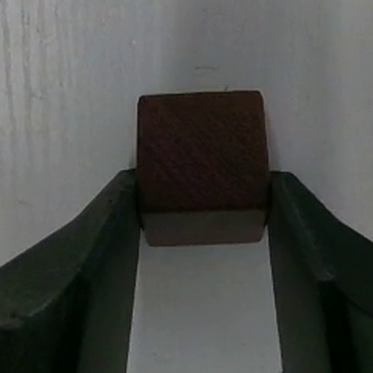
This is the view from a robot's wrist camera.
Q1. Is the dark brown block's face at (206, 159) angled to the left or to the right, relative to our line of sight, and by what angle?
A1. 0 deg

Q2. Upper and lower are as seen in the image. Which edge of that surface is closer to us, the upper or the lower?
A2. The lower edge

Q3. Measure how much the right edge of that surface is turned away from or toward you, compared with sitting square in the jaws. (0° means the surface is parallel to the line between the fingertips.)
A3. 0 deg

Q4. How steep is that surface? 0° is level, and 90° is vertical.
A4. 32 deg

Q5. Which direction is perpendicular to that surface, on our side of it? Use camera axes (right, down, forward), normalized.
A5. x=-0.04, y=-0.13, z=-0.99

